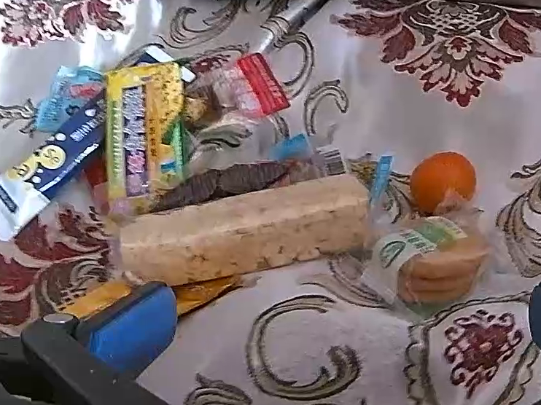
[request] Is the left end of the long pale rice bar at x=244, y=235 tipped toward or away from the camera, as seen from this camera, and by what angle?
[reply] Toward by 3 degrees
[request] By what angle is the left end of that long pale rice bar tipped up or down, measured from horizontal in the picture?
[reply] Down by 11 degrees
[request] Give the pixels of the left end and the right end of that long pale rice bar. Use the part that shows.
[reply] x=118, y=259 and x=370, y=209
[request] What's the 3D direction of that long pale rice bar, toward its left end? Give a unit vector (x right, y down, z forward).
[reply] (-0.98, 0.19, -0.11)
